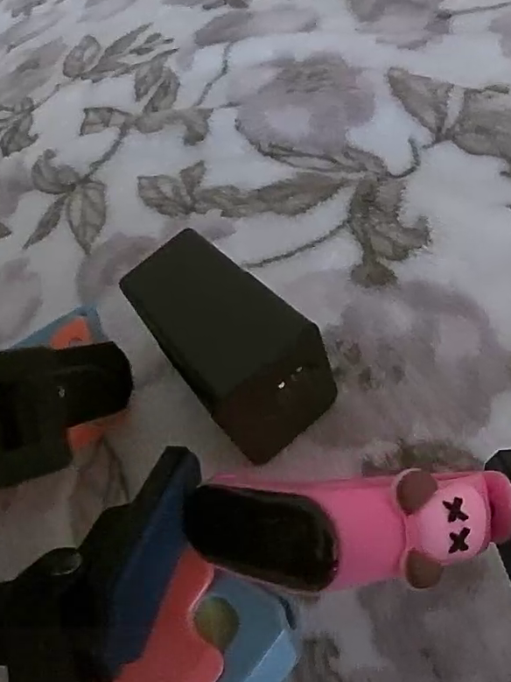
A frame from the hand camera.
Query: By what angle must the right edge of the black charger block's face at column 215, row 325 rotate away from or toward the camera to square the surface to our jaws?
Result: turn it away from the camera by 12°
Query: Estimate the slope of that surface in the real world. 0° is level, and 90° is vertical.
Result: 6°
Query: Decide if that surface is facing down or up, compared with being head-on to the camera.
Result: up
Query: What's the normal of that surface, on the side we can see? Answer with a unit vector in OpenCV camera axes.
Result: [-0.32, -0.49, -0.81]
